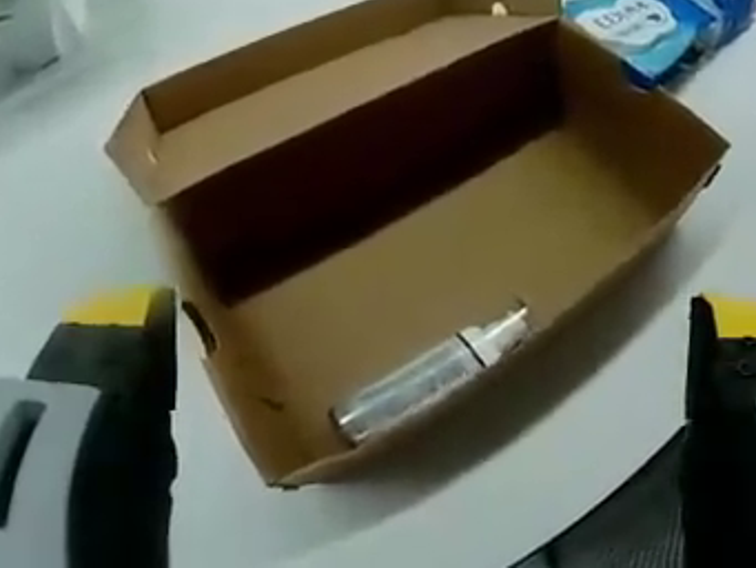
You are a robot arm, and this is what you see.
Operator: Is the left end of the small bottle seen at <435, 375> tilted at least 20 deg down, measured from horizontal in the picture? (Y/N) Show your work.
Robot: Ends: left <337, 428>; right <529, 313>
Result: Y
